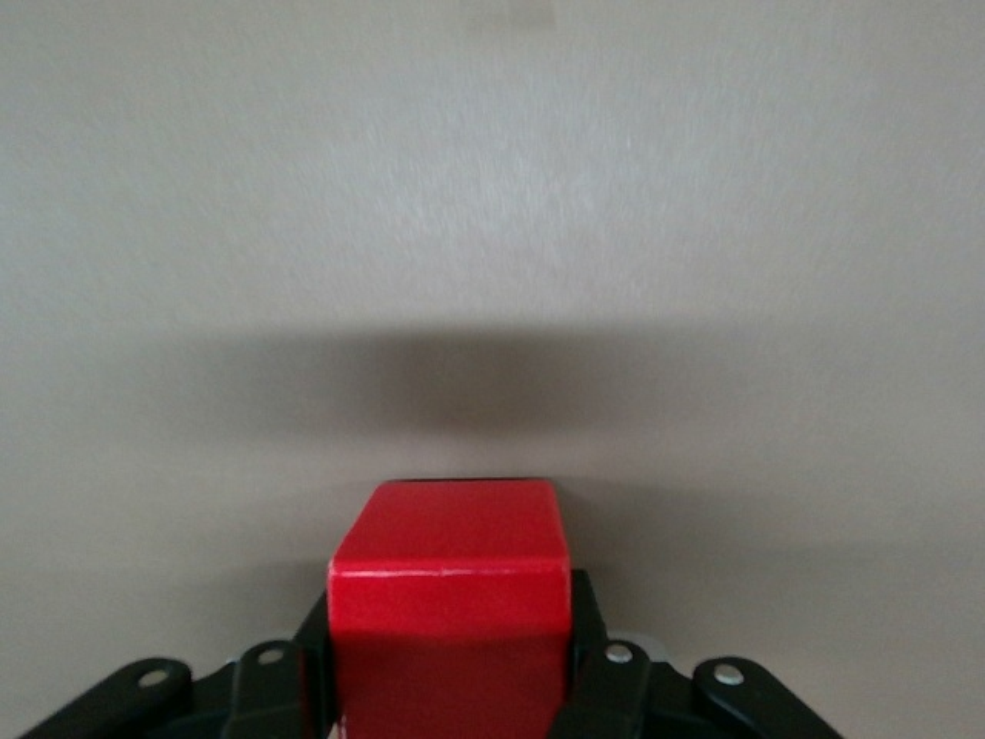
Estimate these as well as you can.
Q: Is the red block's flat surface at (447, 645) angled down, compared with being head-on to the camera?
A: Yep.
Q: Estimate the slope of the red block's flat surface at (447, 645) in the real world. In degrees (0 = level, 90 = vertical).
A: 2°.
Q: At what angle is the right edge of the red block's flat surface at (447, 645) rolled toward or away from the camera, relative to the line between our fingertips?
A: 0°.
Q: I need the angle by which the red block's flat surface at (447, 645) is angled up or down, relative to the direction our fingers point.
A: 3° down.
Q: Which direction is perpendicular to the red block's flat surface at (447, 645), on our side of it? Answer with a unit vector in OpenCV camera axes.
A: x=0.00, y=0.13, z=-0.99
